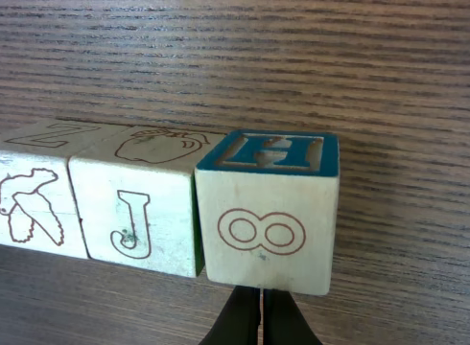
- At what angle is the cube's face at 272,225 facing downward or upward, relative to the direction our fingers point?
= 0°
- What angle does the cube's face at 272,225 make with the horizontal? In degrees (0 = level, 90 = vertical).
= 3°
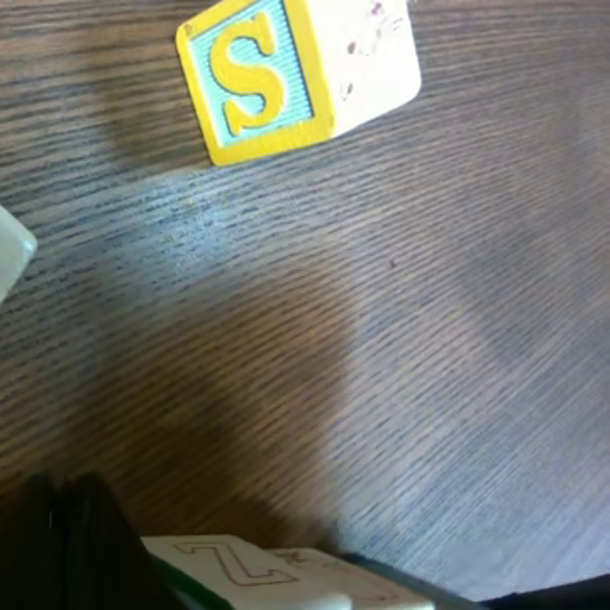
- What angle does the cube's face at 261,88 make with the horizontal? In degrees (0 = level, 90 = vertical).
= 89°
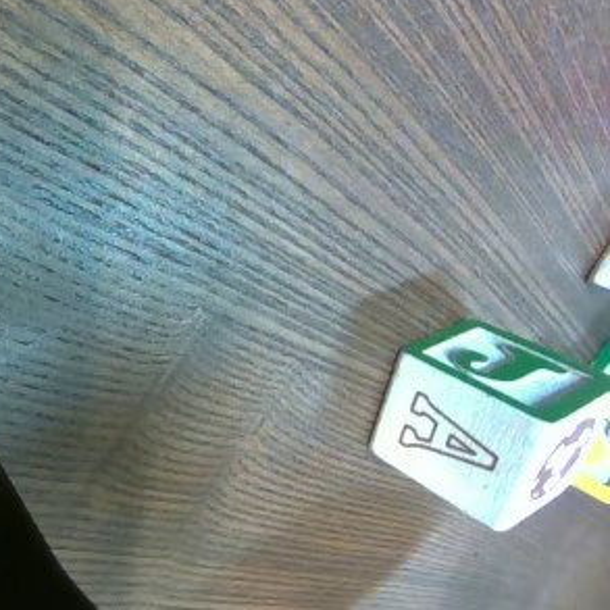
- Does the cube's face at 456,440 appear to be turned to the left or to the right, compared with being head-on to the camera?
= left
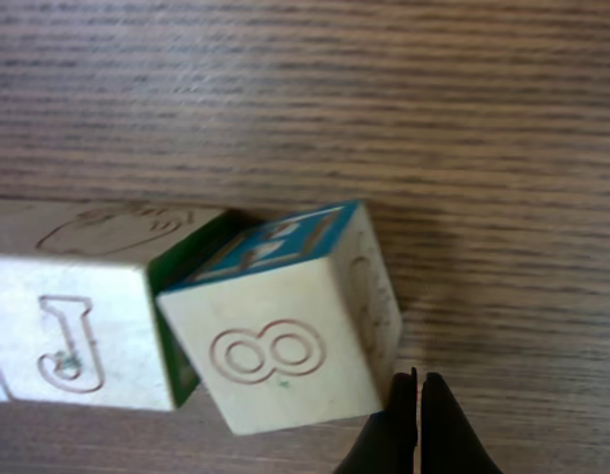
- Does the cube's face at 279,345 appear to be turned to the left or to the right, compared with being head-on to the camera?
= left
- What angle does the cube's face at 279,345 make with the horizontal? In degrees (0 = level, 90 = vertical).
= 3°
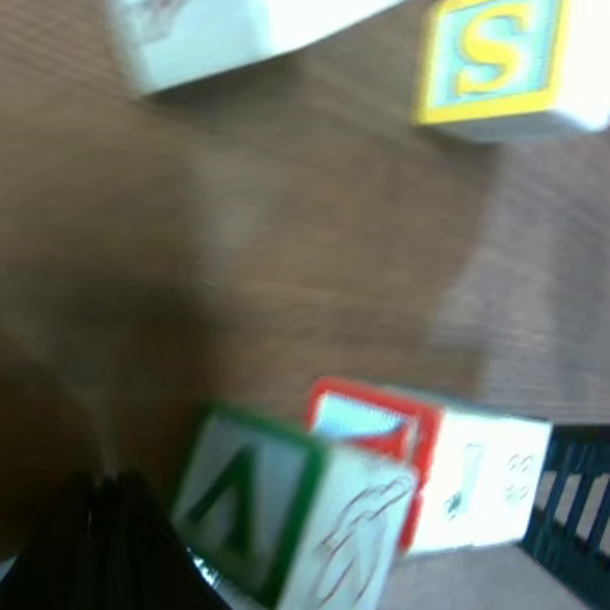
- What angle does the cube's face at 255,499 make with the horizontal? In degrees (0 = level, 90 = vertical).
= 89°
